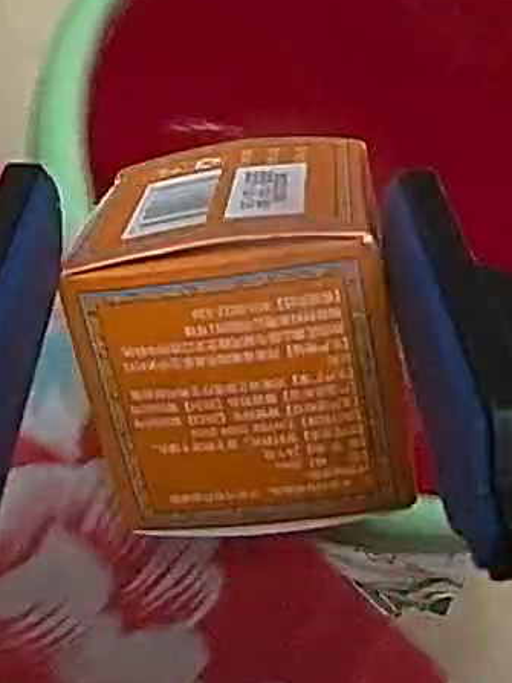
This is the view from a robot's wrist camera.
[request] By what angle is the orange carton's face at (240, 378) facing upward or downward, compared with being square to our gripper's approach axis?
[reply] upward by 20 degrees
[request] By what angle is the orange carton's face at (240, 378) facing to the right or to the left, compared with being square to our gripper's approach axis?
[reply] to the left by 6 degrees
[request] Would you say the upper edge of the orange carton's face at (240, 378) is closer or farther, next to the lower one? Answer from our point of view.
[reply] closer
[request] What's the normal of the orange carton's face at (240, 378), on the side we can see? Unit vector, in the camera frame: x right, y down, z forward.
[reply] [-0.06, 0.33, -0.94]
